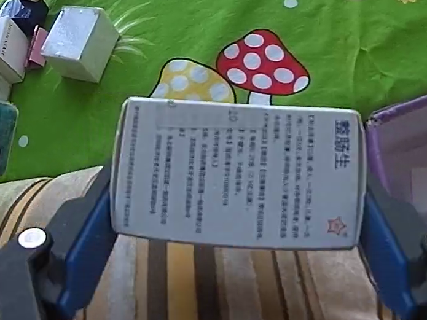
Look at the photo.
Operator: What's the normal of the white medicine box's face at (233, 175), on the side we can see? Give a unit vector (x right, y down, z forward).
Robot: x=-0.07, y=-0.08, z=-0.99
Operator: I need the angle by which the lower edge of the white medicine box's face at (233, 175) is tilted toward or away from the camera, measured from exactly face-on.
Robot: toward by 2 degrees
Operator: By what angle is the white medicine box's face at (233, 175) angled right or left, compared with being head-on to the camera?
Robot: left by 1 degree
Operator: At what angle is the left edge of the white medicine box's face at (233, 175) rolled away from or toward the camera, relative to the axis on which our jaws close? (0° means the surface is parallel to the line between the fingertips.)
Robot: 0 degrees
